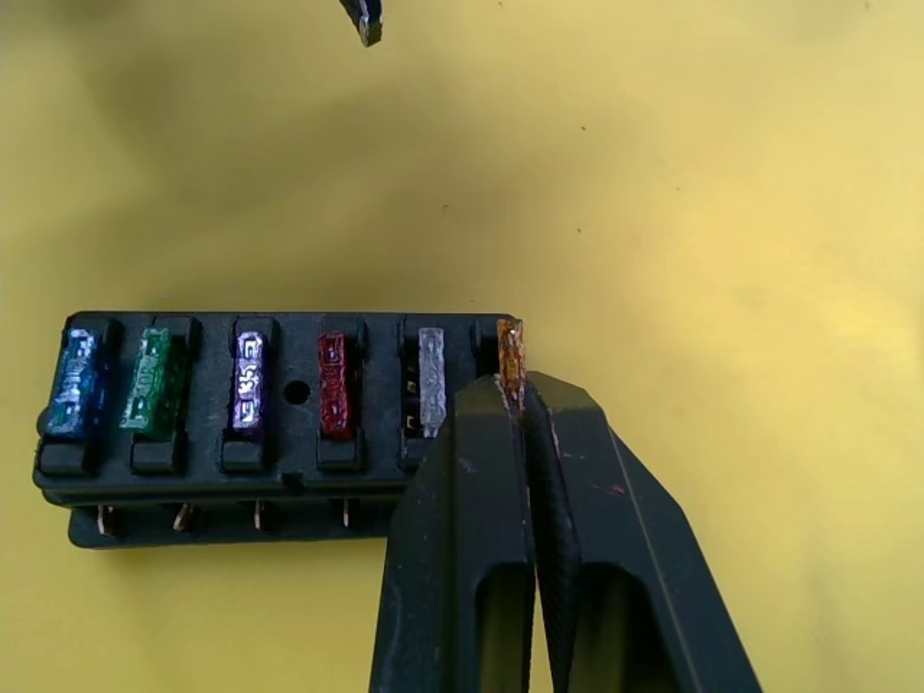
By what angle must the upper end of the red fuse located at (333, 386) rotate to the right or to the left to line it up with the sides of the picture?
Turn it 4 degrees right

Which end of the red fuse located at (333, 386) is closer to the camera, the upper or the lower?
Lower

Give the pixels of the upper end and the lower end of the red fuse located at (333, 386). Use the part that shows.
(329, 332) and (337, 440)

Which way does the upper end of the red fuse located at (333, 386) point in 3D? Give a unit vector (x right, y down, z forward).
x=-0.16, y=-0.90, z=0.40

